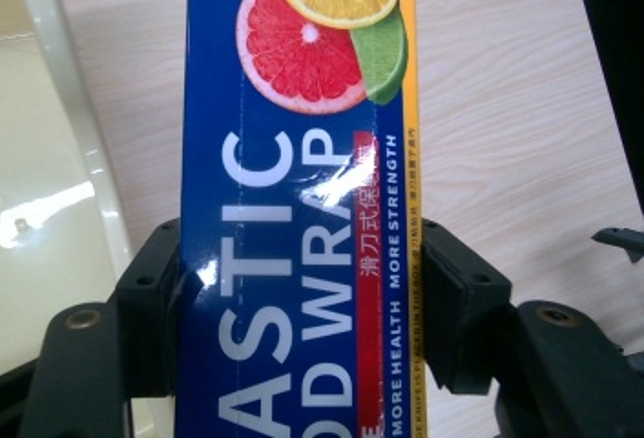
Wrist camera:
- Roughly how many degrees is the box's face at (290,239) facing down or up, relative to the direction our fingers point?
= 24 degrees up
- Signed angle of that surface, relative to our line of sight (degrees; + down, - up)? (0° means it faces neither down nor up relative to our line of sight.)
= -4
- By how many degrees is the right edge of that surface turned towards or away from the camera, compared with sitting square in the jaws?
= 3 degrees away
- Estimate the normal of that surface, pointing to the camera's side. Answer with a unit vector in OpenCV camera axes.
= [0.20, -0.12, -0.97]
